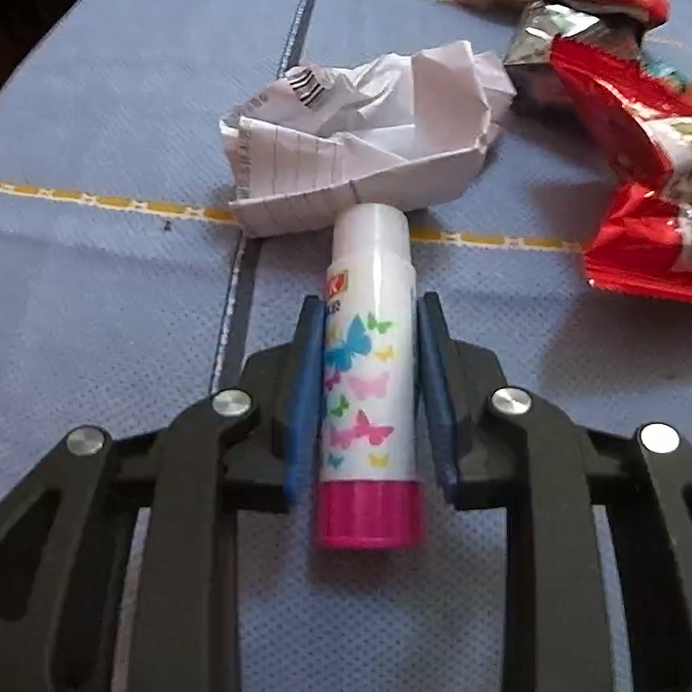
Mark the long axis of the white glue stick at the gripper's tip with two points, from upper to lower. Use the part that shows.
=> (377, 205) and (370, 551)
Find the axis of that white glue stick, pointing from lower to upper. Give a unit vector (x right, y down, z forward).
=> [0.04, -0.95, 0.29]
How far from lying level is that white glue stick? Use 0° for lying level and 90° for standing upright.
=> 4°
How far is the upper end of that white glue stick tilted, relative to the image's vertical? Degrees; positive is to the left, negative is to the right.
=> -1
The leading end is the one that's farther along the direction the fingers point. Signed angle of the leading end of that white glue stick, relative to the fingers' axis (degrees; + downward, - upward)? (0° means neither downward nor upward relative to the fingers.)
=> -39
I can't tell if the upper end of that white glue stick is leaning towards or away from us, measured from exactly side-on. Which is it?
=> Away
